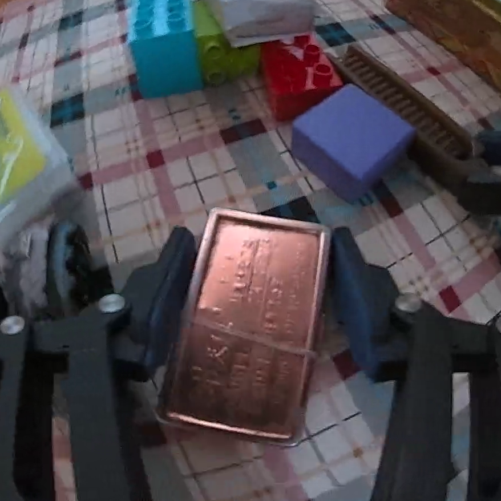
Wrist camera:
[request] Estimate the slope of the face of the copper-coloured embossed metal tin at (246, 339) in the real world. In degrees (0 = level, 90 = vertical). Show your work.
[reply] Normal (right, down, forward): x=-0.01, y=-0.28, z=-0.96
Up: x=-0.03, y=-0.35, z=-0.94
Result: 4 degrees.
